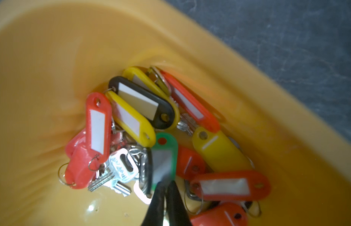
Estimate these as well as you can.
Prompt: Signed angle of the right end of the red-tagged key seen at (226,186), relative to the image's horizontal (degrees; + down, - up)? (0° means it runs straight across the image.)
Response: 0

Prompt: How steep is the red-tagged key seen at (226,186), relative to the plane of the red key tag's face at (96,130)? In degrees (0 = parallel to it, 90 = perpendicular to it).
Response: 9 degrees.

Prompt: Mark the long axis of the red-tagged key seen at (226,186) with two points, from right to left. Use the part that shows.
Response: (271,187) and (190,186)

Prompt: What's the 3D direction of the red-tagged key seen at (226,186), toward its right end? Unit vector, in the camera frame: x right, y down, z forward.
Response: (0.94, -0.19, -0.30)

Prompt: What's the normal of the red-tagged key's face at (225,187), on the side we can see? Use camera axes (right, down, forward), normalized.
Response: (-0.28, 0.21, -0.94)

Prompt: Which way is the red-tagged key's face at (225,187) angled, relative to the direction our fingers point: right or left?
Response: Left.

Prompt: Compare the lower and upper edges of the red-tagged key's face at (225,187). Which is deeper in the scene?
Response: The lower edge.

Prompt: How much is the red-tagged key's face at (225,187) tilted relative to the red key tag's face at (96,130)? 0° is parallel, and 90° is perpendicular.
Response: 13 degrees.

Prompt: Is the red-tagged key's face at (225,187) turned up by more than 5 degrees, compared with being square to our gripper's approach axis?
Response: Yes.

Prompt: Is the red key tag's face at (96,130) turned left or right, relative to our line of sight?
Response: Left.

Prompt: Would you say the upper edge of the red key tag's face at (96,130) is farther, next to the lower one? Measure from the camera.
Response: No.

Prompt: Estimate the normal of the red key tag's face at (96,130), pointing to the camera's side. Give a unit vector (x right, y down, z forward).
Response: (-0.07, 0.32, -0.95)

